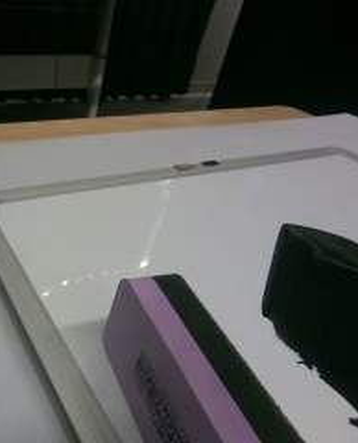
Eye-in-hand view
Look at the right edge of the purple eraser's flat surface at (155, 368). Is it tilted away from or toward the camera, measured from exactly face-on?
toward
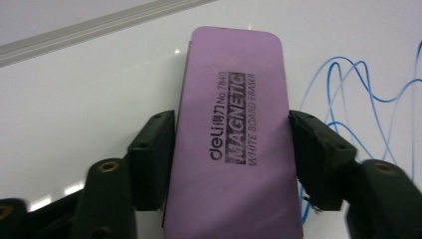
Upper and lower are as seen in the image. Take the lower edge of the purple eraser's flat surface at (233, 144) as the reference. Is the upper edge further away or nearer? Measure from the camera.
further away
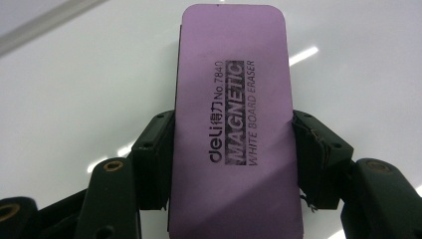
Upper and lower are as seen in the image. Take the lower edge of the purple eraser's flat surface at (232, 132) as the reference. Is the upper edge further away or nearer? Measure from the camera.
further away
